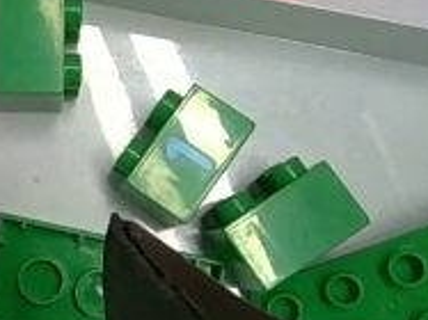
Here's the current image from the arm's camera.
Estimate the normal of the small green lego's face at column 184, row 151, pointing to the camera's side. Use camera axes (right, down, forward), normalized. x=0.18, y=-0.10, z=-0.98
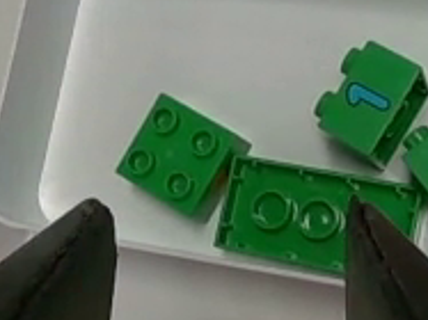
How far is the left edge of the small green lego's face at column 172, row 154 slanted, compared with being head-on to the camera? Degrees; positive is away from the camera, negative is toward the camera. 22
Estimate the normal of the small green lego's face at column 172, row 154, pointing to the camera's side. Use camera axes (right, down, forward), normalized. x=-0.33, y=-0.15, z=-0.93
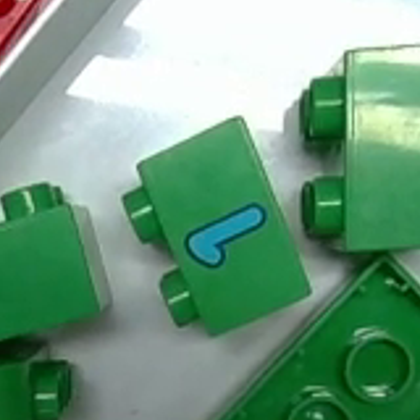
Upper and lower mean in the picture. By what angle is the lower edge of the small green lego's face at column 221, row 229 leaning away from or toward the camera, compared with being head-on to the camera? 1° away from the camera.
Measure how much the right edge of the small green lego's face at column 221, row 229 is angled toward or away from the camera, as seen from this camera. 3° away from the camera.
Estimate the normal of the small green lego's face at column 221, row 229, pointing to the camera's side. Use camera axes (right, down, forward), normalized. x=0.04, y=0.00, z=-1.00
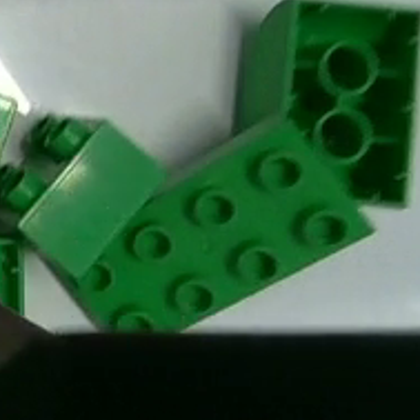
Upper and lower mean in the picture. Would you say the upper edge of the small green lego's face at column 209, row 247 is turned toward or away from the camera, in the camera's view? Toward the camera.
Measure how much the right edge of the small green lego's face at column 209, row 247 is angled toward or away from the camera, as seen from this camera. 6° away from the camera.
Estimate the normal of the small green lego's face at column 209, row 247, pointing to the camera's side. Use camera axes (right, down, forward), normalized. x=0.10, y=0.32, z=-0.94
